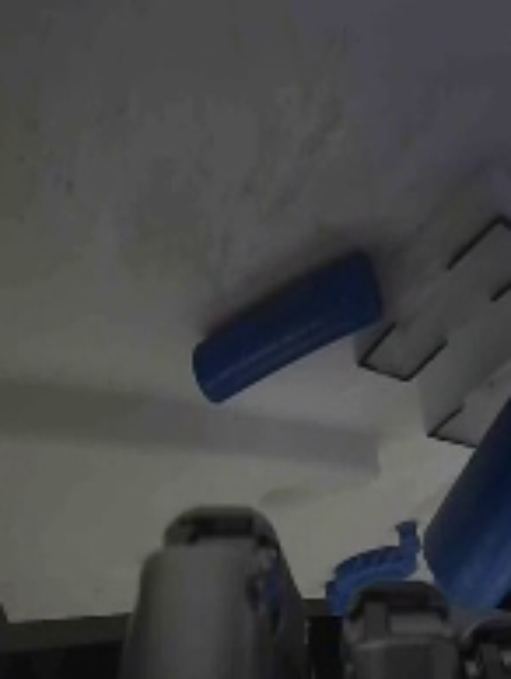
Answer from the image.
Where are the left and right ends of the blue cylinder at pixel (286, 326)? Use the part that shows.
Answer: (197, 380) and (377, 282)
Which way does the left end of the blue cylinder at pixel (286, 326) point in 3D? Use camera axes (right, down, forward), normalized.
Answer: [-0.84, 0.37, 0.40]
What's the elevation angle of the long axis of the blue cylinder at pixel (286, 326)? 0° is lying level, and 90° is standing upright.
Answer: 2 deg
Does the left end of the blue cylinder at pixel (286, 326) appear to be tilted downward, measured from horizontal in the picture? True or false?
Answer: true
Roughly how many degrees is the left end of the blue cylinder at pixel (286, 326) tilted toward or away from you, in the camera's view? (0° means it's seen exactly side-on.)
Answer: away by 21 deg
